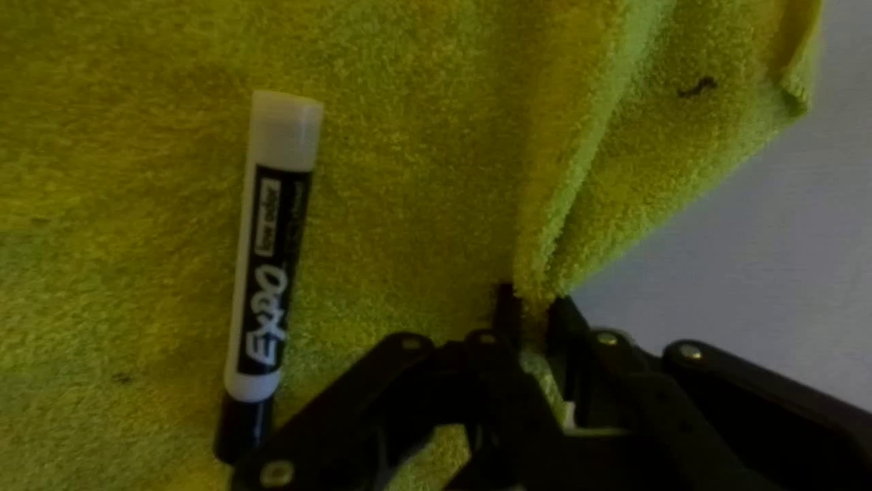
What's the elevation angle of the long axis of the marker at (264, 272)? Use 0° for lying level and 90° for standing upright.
1°
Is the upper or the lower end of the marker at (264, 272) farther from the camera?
Lower
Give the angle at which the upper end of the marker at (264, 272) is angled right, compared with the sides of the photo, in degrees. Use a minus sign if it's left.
8
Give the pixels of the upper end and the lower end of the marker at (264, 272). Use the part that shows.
(289, 94) and (237, 463)
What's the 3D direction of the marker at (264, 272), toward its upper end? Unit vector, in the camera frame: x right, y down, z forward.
x=0.23, y=-0.93, z=-0.29
